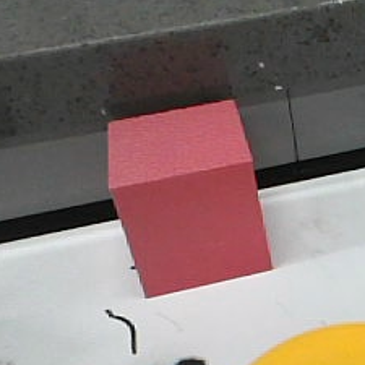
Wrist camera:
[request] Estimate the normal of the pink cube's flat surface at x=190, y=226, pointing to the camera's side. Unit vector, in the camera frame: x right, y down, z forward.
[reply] x=0.10, y=0.52, z=-0.85
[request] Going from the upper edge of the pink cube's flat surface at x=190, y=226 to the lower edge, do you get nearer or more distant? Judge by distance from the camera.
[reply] more distant
